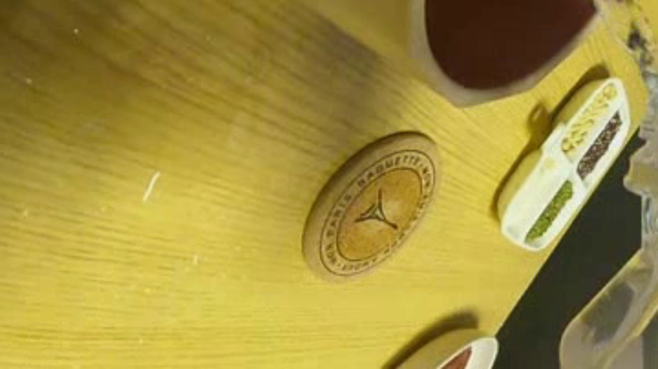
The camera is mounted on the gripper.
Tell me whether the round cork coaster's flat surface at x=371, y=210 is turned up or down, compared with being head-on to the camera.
Down
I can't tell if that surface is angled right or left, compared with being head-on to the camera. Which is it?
Right
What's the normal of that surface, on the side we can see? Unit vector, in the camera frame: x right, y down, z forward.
(0.64, 0.44, -0.63)
